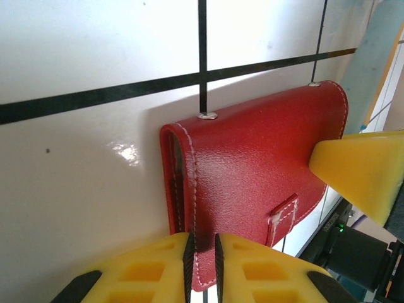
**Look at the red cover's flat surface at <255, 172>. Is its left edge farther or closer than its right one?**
closer

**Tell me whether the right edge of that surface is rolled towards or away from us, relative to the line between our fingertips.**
away from us

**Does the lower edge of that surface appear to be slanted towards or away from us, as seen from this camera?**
away from us

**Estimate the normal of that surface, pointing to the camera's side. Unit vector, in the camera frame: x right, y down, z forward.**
[0.63, 0.27, -0.73]

